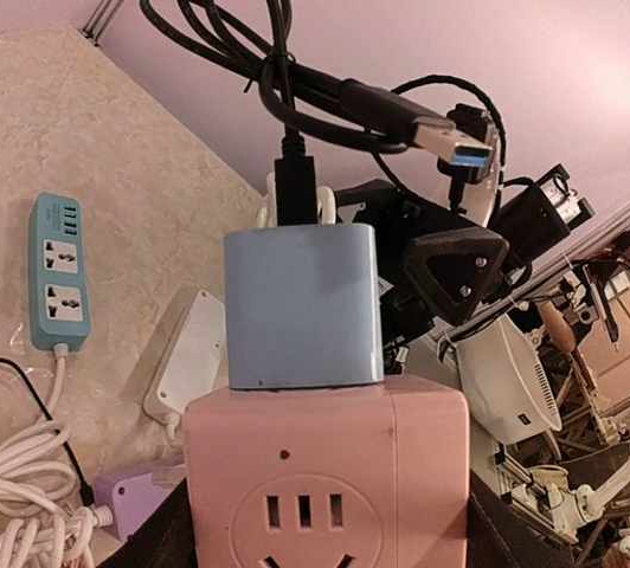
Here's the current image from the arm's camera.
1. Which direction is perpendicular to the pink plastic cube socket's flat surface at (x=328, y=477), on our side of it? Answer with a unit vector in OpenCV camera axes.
(0.02, -0.17, -0.99)
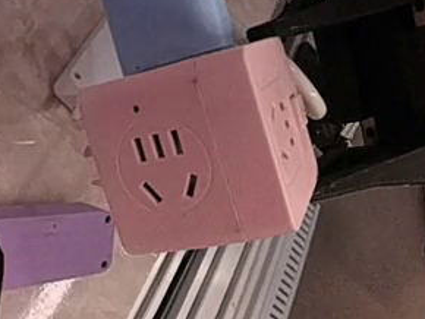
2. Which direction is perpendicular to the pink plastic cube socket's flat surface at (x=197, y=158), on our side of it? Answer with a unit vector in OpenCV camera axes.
(-0.28, 0.28, -0.92)
